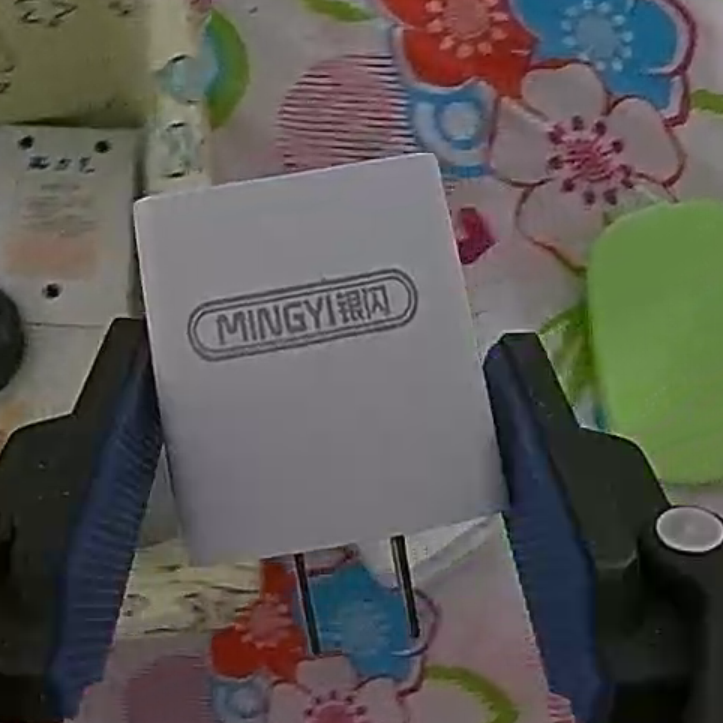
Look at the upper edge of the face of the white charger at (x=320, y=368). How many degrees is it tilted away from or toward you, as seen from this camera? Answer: toward by 3°
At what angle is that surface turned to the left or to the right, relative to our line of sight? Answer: right by 2°
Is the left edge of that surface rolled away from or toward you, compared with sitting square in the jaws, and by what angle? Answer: toward by 1°
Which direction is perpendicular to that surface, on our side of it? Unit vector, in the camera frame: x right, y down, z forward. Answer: (0.09, 0.05, -1.00)
